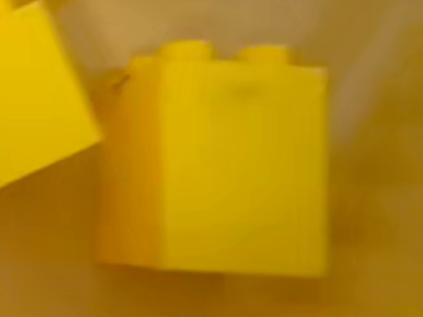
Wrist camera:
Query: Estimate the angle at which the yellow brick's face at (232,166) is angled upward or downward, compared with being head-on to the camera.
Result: Upward by 4 deg.
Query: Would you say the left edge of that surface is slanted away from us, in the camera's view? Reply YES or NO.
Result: NO
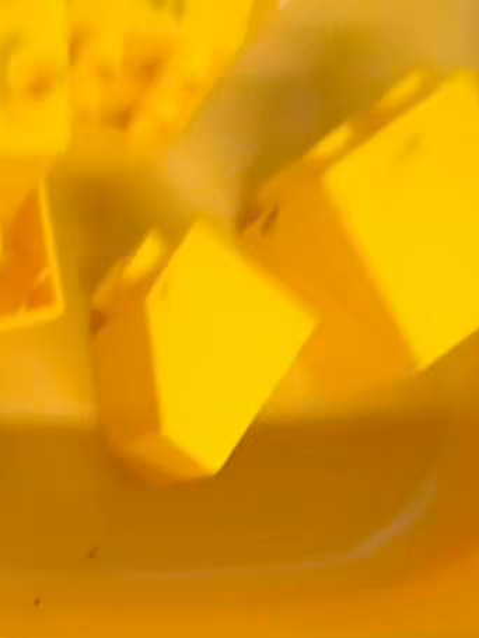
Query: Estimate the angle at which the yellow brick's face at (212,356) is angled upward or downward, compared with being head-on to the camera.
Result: Upward by 10 deg.
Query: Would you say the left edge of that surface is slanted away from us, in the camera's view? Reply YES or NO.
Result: NO
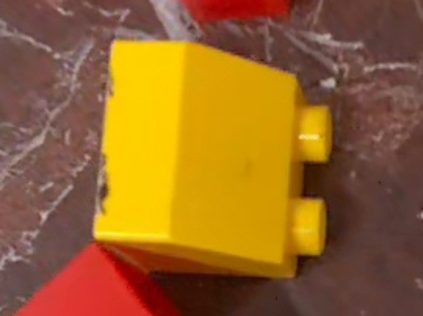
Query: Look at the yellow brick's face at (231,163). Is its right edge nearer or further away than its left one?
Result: Further away.
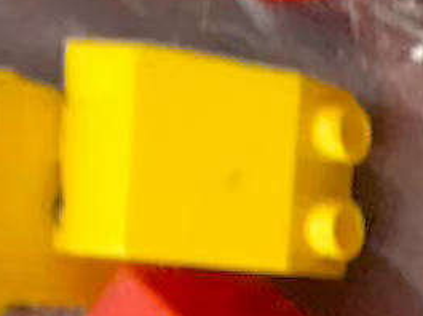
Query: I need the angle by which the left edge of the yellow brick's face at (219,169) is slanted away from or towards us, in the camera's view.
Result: Towards us by 5 deg.
